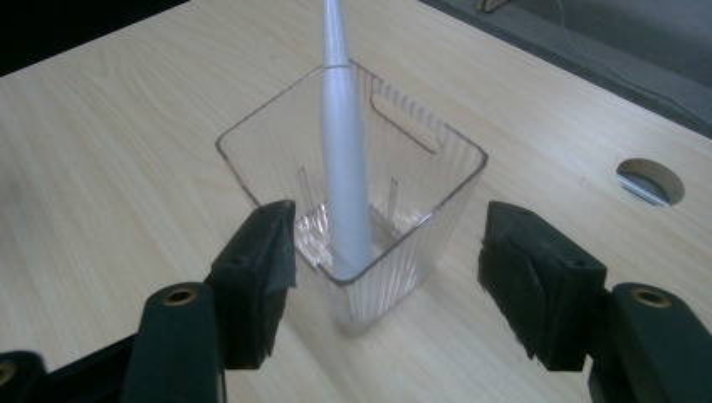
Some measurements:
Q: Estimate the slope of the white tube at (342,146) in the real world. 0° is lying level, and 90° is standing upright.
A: 40 degrees
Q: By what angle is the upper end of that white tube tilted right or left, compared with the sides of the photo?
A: left by 4 degrees
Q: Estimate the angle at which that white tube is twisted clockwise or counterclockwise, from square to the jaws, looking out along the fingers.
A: counterclockwise by 5 degrees
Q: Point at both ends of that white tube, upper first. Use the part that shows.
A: (331,0) and (352,277)
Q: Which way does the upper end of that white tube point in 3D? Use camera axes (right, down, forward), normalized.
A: (-0.07, -0.99, -0.10)
